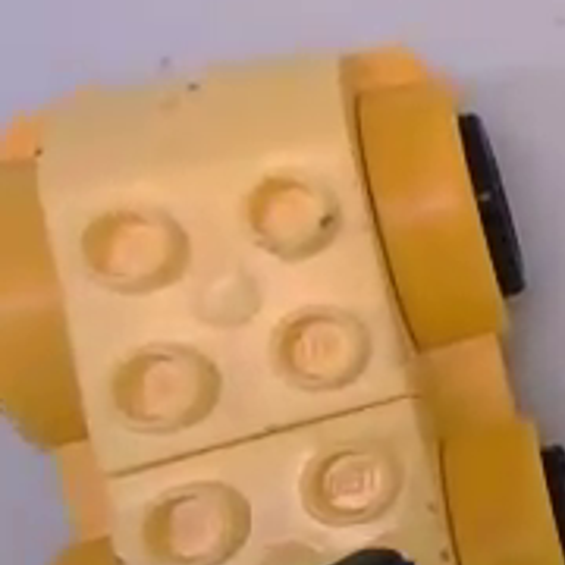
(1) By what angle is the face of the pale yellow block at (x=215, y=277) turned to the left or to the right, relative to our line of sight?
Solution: Left by 12 deg.
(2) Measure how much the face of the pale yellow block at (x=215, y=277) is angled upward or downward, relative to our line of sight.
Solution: Up by 6 deg.
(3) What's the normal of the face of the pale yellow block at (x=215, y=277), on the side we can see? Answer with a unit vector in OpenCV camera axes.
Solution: (-0.17, -0.10, -0.98)
